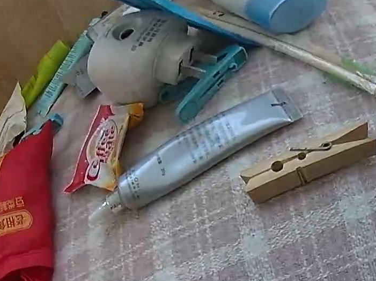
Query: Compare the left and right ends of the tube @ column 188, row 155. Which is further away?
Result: The left end.
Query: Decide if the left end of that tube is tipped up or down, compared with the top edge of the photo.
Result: Down.
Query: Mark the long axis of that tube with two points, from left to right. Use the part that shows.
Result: column 91, row 223 and column 294, row 99
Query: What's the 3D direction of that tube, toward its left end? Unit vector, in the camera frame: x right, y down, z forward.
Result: [-0.87, 0.48, 0.11]
